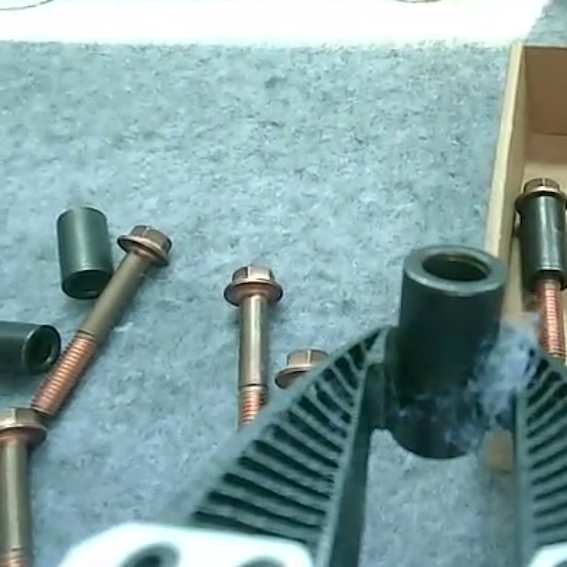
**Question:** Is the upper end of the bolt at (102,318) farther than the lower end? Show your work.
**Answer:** Ends: upper (158,230); lower (41,415)
Axis, lower to upper (right, down, forward): (0.40, -0.86, 0.32)
Result: yes

